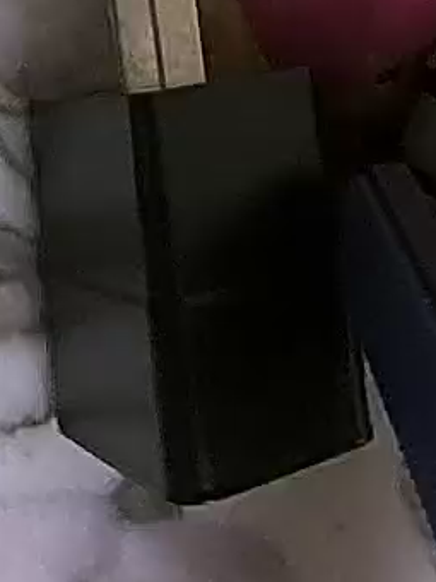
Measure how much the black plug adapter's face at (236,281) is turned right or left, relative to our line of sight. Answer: Right by 24°
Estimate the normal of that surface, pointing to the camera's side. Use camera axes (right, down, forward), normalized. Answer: x=0.39, y=0.06, z=-0.92
